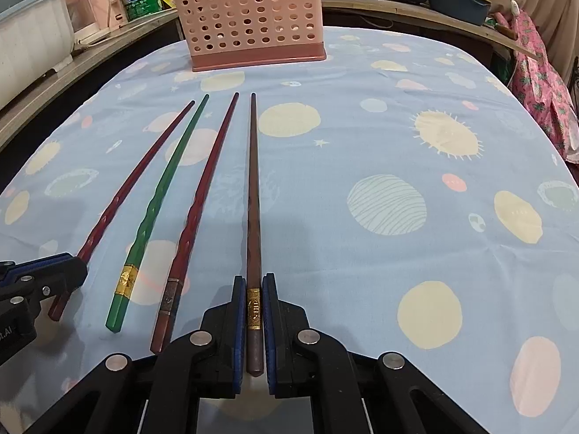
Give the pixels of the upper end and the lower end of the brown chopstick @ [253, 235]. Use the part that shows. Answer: [253, 93] and [254, 377]
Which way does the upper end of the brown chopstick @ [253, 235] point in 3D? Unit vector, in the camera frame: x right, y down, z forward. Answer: x=-0.09, y=-0.76, z=0.65
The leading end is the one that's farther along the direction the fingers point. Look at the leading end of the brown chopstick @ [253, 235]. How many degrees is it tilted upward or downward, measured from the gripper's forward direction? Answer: Up by 34 deg
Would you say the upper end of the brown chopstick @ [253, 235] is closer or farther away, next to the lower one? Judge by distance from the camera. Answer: Farther away
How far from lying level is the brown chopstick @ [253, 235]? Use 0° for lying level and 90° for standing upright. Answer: 2 deg
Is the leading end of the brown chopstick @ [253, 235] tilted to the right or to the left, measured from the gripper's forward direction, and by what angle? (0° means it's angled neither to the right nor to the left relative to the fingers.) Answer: Left by 1 deg
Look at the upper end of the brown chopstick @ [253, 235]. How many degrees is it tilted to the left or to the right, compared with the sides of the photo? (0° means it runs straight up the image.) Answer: 0 deg
